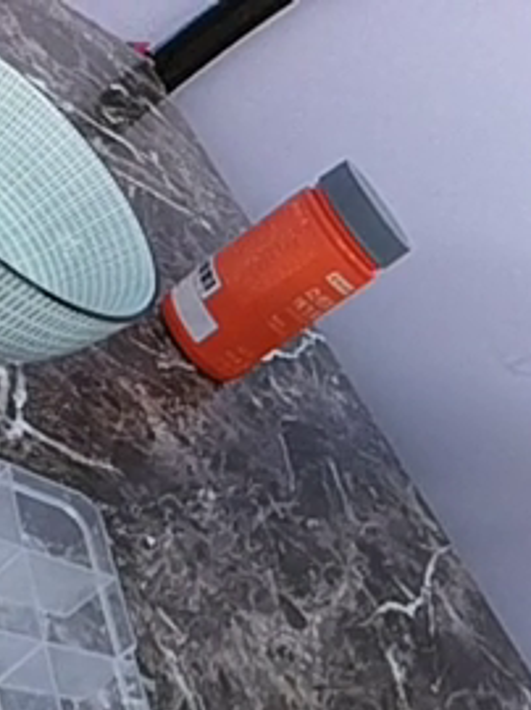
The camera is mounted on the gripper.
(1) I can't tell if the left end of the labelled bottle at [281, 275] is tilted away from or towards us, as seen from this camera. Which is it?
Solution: away
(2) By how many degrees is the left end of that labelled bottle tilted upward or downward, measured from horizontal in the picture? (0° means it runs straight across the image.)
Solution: down by 36°
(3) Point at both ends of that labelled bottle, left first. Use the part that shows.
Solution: [183, 350] and [383, 204]
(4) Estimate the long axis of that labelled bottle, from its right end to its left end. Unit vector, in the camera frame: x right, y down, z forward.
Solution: (-0.78, 0.58, 0.25)
